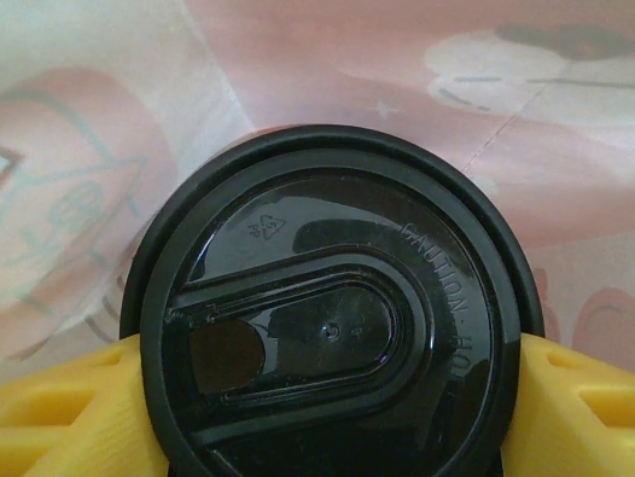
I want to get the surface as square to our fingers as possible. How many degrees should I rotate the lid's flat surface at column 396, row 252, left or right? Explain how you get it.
Normal (right, down, forward): (0.01, -0.16, -0.99)
Fingers: (0.04, -0.53, 0.85)
Result: Turn it 4 degrees left
